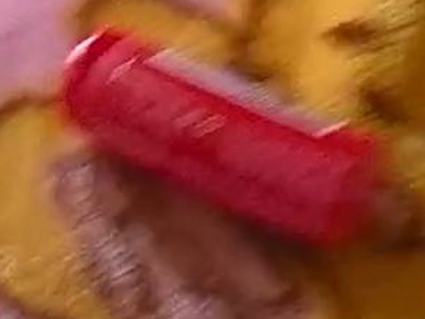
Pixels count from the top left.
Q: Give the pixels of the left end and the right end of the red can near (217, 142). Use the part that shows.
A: (66, 61) and (373, 215)
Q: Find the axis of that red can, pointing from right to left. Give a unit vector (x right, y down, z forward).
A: x=-0.85, y=-0.39, z=0.35
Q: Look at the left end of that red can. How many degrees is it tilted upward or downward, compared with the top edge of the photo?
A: 27 deg up
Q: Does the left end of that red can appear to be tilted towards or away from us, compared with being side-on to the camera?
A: away
